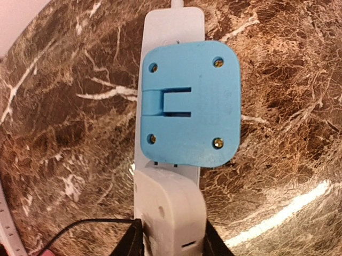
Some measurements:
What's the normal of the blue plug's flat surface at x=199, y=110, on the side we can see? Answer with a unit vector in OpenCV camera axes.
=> [-0.45, 0.02, -0.89]
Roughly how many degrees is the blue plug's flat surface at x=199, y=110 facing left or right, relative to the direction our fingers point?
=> Left by 29°.
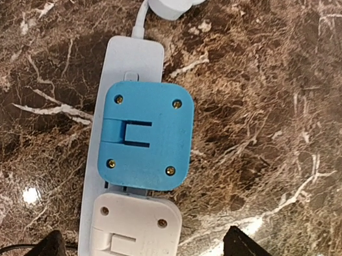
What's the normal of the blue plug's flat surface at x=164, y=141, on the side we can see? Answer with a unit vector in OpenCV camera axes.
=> [-0.01, -0.12, -0.99]
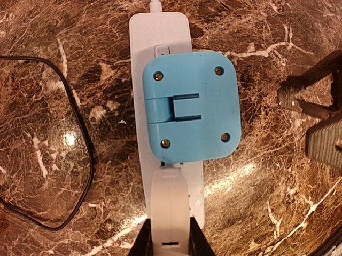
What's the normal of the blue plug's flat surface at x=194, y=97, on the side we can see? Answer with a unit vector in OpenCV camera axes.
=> [-0.02, 0.11, -0.99]
